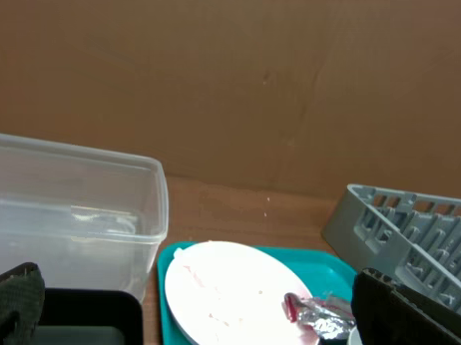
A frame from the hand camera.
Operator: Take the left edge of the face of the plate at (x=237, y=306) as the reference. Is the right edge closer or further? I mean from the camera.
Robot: Further
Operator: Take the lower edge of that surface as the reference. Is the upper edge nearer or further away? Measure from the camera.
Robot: Further away
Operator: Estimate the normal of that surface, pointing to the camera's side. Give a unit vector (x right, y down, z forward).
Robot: (0.27, -0.85, -0.45)
